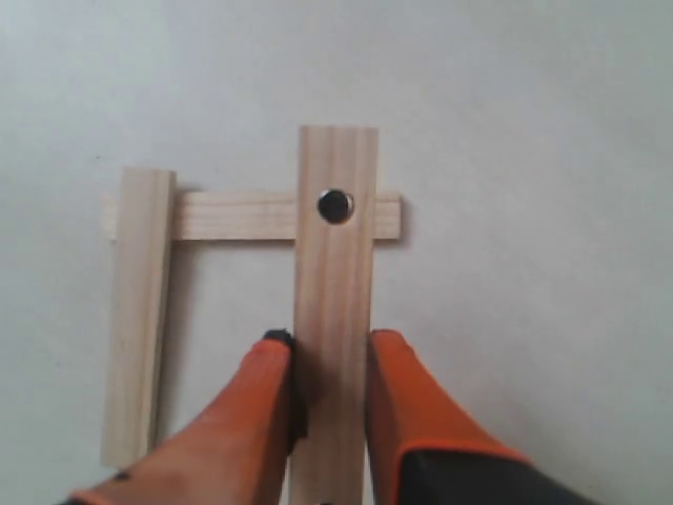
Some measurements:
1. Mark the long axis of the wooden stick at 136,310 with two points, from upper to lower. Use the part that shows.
146,168 and 126,466
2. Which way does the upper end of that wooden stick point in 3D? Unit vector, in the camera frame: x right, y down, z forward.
[0.08, -0.99, -0.07]
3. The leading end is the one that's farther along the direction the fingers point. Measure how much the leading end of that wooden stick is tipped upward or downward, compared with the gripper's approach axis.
71 degrees upward
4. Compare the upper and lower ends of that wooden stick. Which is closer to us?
The upper end
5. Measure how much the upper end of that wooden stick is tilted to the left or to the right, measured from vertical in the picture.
4 degrees to the right
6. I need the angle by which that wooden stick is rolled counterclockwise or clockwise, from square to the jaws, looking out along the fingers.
3 degrees clockwise
